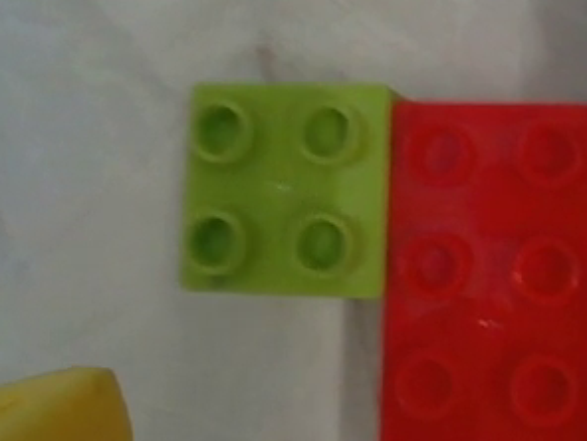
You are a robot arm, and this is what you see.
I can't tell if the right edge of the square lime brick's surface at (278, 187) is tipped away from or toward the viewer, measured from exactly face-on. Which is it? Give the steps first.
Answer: Normal (right, down, forward): [-0.37, 0.02, -0.93]
Result: toward the viewer
